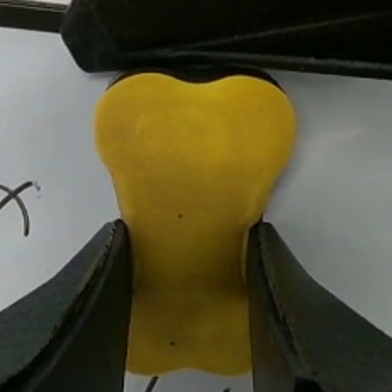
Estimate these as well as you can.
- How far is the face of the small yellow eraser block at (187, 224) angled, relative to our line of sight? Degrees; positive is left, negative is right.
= 2
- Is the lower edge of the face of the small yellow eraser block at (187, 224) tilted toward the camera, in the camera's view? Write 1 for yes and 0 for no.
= 0
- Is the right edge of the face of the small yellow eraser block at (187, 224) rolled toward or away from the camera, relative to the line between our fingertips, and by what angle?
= away from the camera by 1°
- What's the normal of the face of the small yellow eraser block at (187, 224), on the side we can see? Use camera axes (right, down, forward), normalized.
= [-0.03, 0.44, -0.90]
